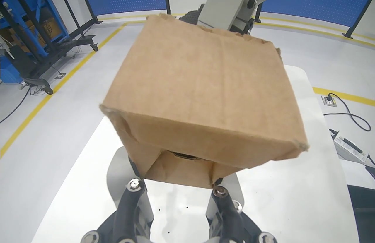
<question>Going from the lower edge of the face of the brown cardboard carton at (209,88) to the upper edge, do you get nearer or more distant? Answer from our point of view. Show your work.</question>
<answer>Normal (right, down, forward): (0.14, -0.63, -0.77)
Result: More distant.</answer>
